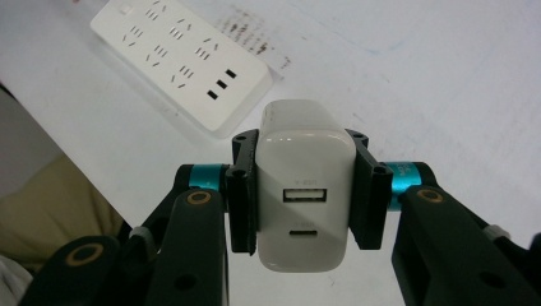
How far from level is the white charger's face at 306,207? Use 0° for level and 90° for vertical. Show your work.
Normal (right, down, forward): x=0.02, y=0.33, z=-0.94
Up: x=-0.16, y=-0.21, z=-0.97
Result: 33 degrees
